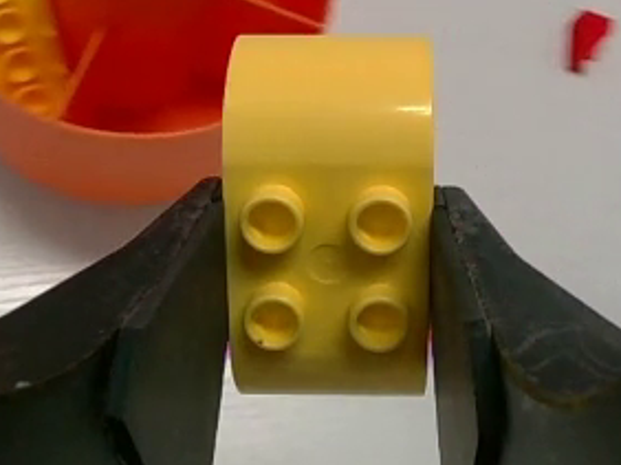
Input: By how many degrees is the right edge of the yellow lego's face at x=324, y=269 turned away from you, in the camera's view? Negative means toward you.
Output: -2
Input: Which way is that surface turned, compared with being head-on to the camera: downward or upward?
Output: downward
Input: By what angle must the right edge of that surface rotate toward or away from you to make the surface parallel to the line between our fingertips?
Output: turn it 1 degree toward me
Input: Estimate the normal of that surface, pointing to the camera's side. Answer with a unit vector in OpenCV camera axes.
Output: x=-0.05, y=0.38, z=-0.92
